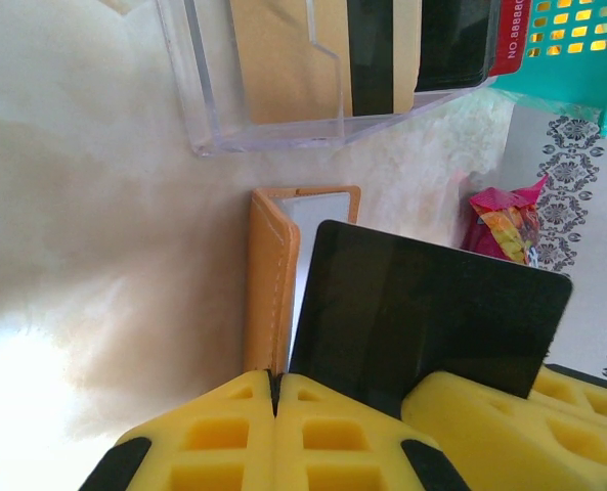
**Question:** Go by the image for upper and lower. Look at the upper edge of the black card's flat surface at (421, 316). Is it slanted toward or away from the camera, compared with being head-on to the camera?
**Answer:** toward the camera

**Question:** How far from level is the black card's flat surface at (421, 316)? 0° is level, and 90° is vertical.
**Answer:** 71 deg

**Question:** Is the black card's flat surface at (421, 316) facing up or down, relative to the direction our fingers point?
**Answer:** up

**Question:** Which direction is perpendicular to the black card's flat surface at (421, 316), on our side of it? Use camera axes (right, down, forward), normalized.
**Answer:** x=-0.27, y=0.20, z=-0.94

